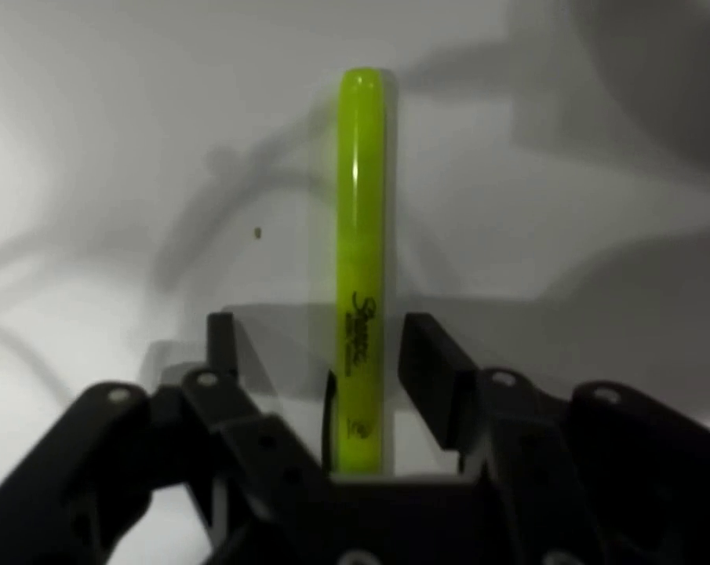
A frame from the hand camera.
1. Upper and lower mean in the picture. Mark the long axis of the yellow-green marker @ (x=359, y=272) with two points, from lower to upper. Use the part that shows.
(x=357, y=474) and (x=362, y=68)
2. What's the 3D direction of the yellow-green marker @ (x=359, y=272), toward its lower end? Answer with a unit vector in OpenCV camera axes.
[-0.01, 0.98, 0.21]
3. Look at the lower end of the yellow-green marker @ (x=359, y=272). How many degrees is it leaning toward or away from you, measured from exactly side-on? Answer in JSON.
{"direction": "away", "degrees": 13}
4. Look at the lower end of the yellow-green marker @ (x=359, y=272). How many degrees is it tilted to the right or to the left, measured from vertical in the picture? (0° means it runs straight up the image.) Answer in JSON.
{"direction": "left", "degrees": 1}
